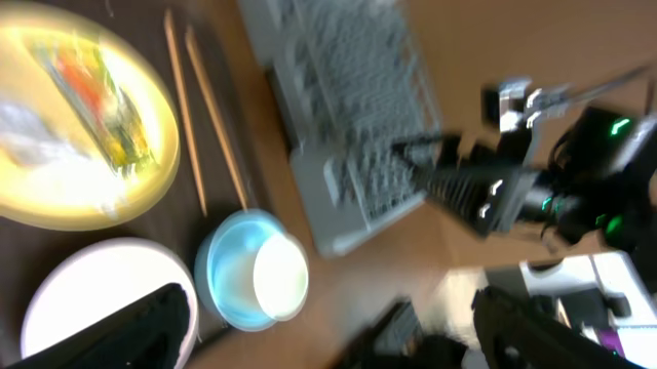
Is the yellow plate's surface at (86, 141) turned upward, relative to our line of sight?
Yes.

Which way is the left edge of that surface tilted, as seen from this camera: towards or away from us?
Towards.

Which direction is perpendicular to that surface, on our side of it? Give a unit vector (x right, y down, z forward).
x=0.76, y=-0.23, z=-0.61

